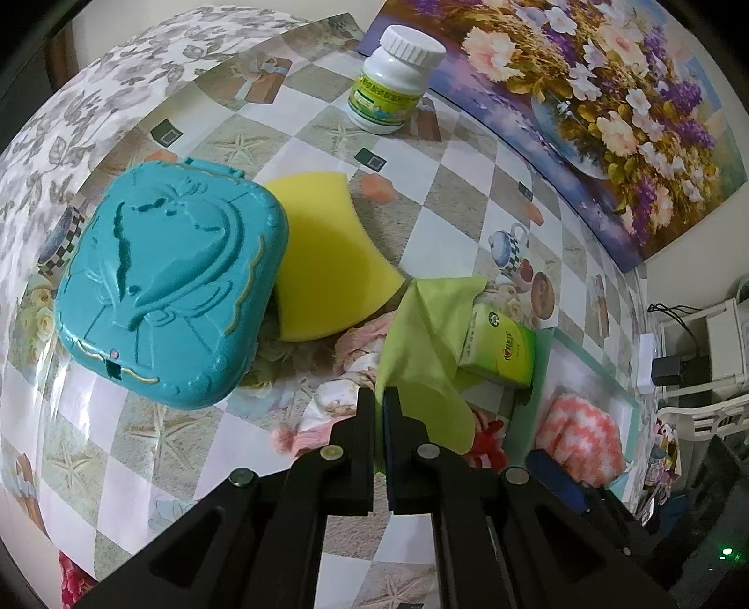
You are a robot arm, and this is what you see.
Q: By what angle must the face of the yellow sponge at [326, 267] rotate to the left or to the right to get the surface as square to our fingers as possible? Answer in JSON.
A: {"turn": "left", "degrees": 23}
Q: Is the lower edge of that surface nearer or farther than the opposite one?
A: nearer
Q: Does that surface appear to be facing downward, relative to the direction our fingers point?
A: no
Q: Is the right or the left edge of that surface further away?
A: right
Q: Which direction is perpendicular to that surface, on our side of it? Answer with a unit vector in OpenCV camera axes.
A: (0.37, -0.22, -0.90)
